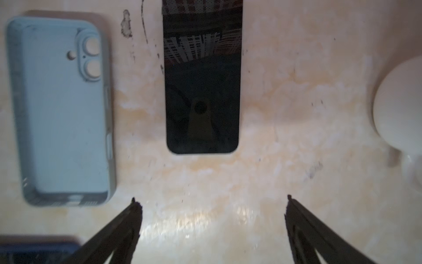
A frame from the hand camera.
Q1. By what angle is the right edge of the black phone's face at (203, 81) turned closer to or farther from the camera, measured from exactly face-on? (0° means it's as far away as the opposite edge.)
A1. 3° farther from the camera.

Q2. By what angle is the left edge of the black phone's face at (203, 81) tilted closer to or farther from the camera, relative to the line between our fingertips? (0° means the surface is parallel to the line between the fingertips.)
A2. 7° closer to the camera.

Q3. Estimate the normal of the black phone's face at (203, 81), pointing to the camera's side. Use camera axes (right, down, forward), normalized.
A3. (0.11, 0.13, -0.99)

